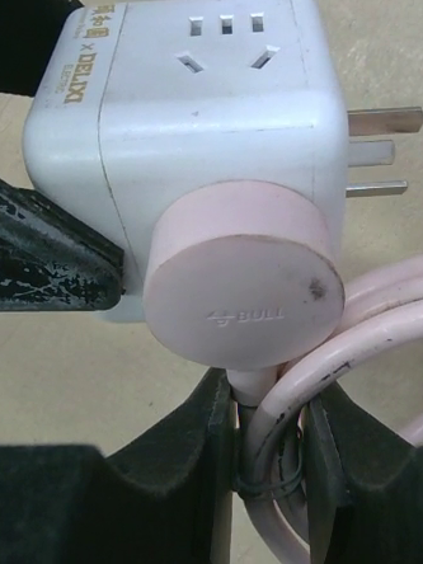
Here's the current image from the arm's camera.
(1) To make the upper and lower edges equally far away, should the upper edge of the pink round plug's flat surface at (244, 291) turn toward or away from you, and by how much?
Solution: turn it 36° away from me
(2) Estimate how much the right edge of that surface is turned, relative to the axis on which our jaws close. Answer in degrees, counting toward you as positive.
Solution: -5
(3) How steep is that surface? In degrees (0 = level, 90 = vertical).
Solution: 49°
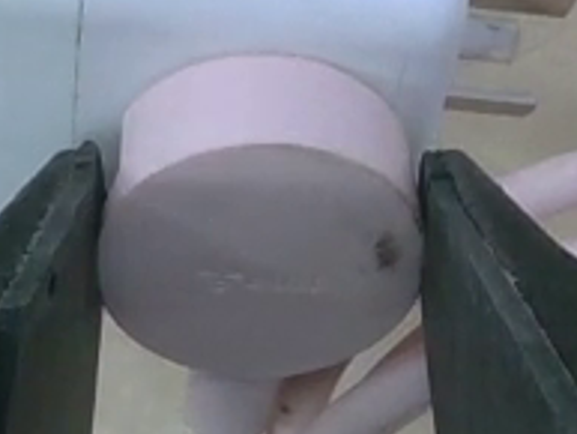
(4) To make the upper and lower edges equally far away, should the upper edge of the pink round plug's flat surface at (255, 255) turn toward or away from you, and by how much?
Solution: turn it 42° away from me
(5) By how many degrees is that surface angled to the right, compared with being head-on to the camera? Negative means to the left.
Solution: 0
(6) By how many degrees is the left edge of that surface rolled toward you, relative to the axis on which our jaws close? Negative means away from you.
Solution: 1
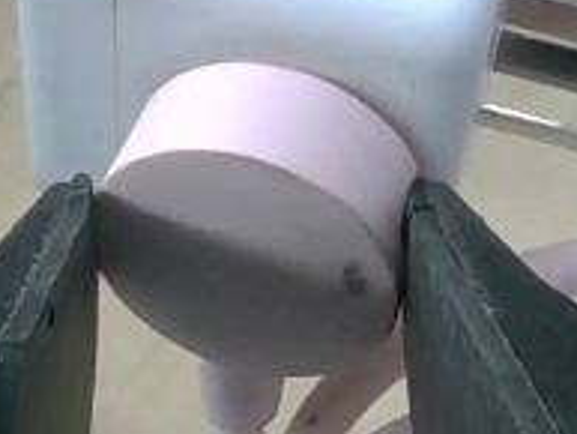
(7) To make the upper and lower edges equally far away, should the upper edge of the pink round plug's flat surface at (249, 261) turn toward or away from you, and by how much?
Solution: turn it 40° away from me
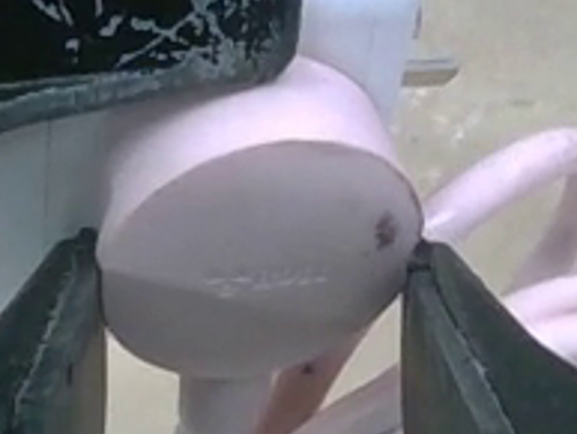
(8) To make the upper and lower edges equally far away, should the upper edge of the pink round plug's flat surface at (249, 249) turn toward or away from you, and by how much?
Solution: turn it 37° away from me
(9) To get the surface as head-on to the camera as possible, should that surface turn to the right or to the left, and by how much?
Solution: turn it 11° left
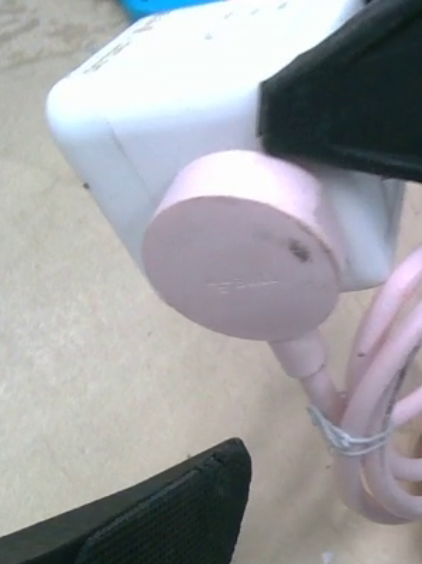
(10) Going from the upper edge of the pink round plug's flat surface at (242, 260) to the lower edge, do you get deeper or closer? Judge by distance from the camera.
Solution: deeper
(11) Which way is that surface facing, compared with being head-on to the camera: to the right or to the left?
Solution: left
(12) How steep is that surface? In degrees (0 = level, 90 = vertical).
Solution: 83°
